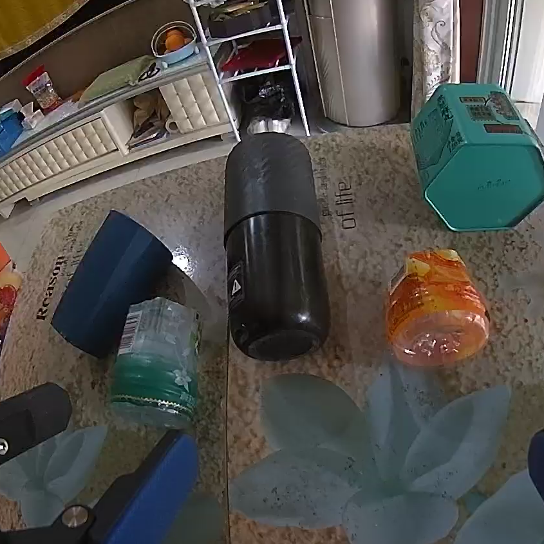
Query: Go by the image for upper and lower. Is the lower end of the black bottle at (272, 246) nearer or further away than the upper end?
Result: Nearer.
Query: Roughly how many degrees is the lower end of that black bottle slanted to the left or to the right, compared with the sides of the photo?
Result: To the right by 4°.
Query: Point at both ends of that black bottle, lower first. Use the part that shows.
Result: (282, 360) and (267, 132)
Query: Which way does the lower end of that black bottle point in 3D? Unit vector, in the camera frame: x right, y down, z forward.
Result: [0.07, 0.87, -0.49]
